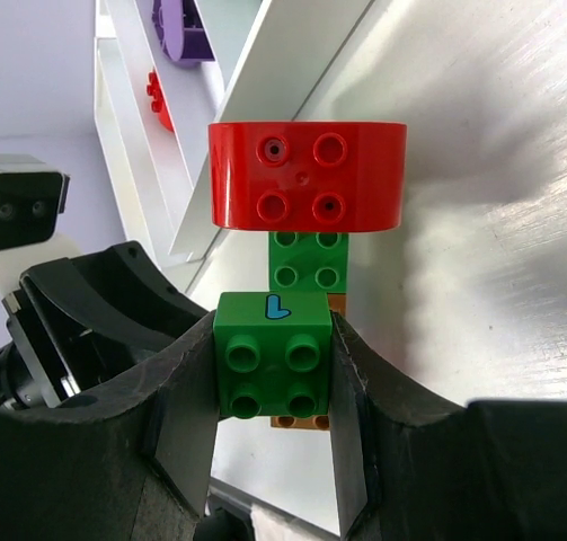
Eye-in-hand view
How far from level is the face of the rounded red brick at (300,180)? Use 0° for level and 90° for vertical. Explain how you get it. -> Normal (right, down, forward): [-0.11, 0.32, -0.94]
Up: [-0.86, 0.23, -0.45]
Result: 54°.
